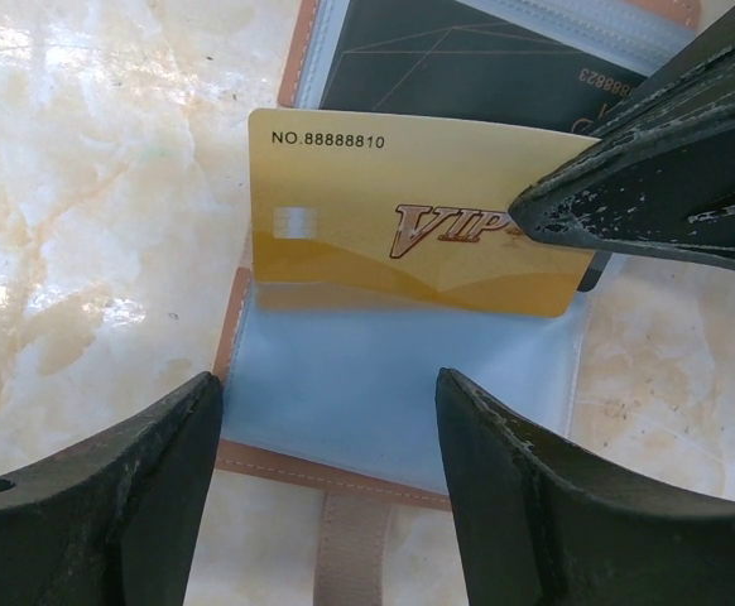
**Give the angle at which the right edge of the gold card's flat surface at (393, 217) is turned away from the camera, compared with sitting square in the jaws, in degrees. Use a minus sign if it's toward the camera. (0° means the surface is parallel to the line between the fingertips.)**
-1

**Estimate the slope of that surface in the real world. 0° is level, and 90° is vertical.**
31 deg

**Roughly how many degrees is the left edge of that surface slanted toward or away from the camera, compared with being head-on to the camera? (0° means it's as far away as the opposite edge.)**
4 deg toward the camera

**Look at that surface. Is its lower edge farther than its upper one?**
yes

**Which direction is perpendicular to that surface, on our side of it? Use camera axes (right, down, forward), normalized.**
(0.02, 0.67, -0.75)

